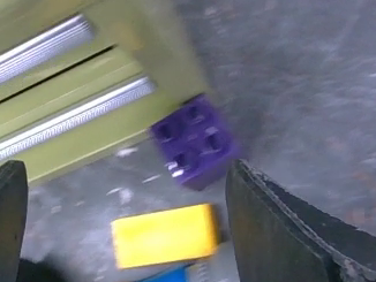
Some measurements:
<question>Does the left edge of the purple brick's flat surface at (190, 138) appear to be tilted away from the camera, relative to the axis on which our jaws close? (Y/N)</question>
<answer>Y</answer>
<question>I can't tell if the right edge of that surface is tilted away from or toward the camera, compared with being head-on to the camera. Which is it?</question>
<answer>Toward</answer>
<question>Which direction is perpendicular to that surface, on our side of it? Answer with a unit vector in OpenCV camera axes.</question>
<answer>(-0.24, -0.09, -0.97)</answer>
